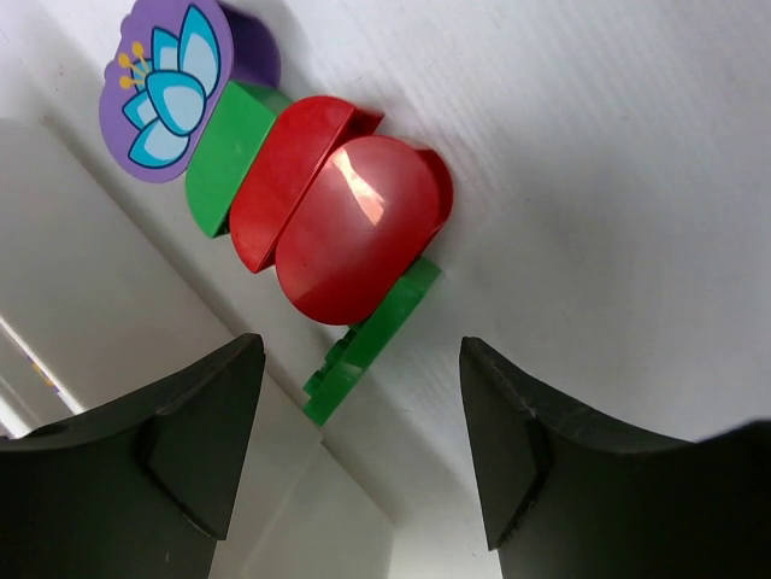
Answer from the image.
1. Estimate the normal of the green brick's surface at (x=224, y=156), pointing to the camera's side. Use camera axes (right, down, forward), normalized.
[-0.27, 0.27, -0.92]
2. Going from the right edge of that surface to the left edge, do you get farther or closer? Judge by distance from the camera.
farther
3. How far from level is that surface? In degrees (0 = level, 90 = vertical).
0 degrees
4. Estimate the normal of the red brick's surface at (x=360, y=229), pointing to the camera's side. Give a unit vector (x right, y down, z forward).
[-0.25, 0.29, -0.93]
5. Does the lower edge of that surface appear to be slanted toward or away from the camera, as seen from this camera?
away from the camera
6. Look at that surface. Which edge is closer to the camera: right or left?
the right edge
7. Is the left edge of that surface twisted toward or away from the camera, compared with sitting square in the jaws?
away from the camera
